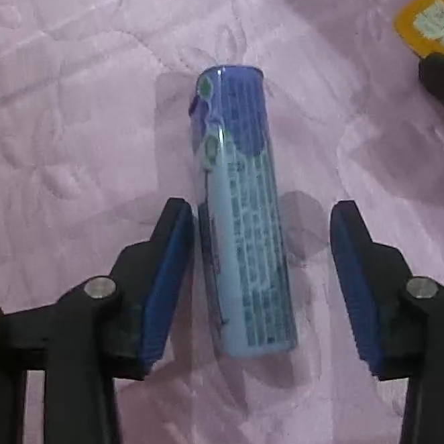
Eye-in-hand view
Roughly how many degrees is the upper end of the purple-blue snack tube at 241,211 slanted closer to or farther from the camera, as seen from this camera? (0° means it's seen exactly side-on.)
5 deg farther

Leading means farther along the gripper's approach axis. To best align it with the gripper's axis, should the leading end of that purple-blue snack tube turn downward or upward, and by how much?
turn it 55 deg down

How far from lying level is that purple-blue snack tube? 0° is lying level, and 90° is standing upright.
3 deg

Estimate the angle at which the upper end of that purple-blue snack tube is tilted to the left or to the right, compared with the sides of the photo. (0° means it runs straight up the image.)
5 deg left

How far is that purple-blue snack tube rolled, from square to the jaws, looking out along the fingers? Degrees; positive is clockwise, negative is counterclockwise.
-7

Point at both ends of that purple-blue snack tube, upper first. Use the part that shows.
228,64 and 255,357

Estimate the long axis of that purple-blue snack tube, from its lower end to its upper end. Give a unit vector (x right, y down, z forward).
[-0.08, -1.00, 0.06]

